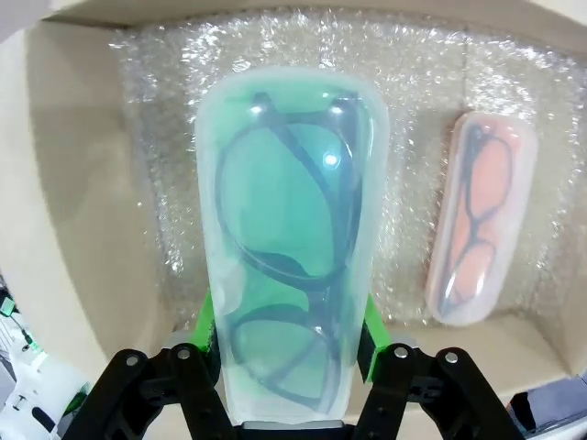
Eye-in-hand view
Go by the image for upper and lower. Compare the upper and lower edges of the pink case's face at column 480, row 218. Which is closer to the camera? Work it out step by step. Normal (right, down, forward): x=-0.02, y=0.35, z=-0.94
Result: the upper edge
